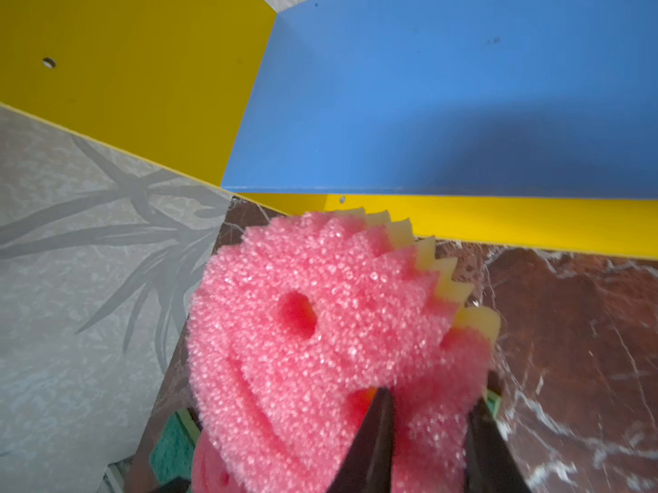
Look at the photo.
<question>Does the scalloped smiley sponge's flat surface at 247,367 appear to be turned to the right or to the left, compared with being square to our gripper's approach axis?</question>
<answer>left</answer>
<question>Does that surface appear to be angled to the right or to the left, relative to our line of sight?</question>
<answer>left</answer>
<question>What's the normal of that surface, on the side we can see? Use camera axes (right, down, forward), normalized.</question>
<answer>x=-0.60, y=0.04, z=-0.80</answer>
